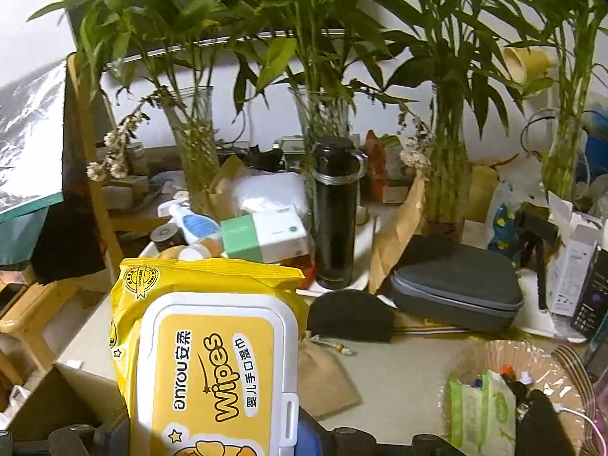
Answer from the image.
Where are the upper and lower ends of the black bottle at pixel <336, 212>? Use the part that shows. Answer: <337, 136> and <331, 289>
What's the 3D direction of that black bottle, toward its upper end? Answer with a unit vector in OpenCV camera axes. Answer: [0.00, -0.84, -0.54]
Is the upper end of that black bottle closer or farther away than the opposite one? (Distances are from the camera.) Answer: Closer.
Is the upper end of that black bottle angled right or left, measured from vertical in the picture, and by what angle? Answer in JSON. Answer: {"direction": "right", "degrees": 2}
